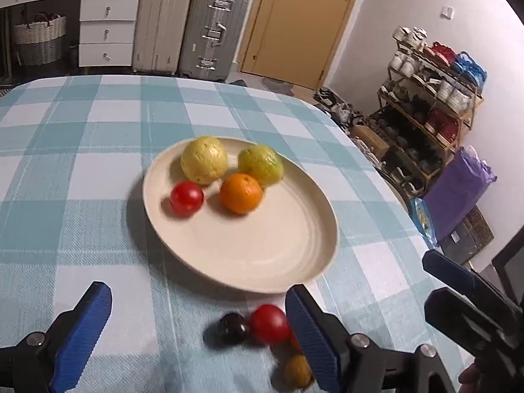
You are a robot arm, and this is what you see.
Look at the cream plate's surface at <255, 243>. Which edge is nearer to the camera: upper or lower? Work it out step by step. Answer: Normal (right, down, forward): [0.36, -0.70, -0.62]
Result: Lower
